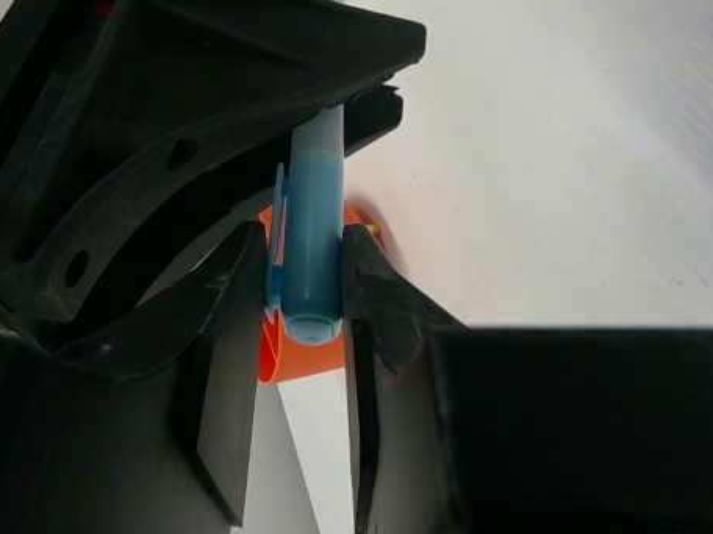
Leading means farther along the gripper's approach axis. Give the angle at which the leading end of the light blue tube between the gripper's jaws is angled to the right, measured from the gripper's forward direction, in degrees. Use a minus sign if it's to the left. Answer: 3
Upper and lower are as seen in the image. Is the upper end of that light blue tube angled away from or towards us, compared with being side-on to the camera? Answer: Away
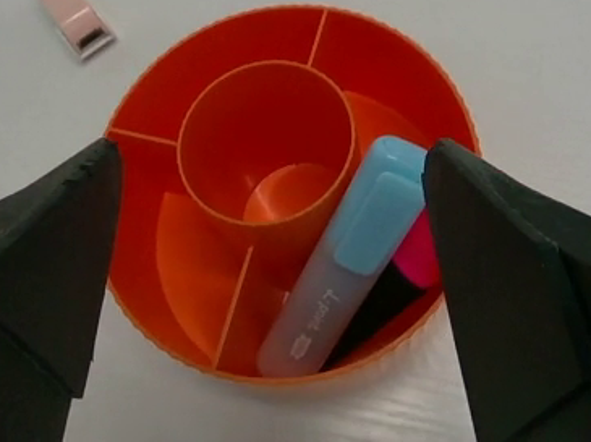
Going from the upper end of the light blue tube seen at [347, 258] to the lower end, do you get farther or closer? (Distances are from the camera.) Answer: Farther
